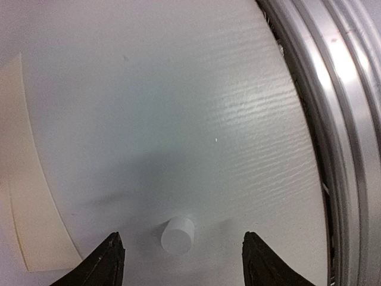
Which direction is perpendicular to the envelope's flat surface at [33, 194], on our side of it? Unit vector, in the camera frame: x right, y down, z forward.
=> (-0.07, 0.03, -1.00)
